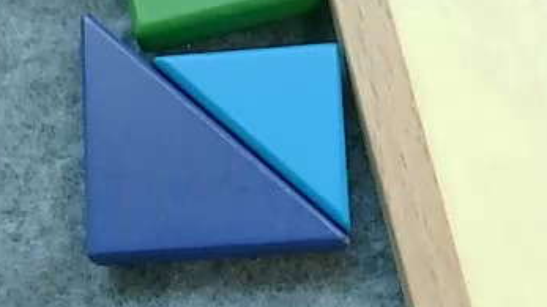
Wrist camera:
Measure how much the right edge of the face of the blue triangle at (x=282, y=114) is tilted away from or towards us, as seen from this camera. 4 deg towards us
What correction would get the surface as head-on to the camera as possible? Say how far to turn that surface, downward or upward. turn it 20 deg downward
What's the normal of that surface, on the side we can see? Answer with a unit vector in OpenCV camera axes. (-0.08, -0.29, -0.95)
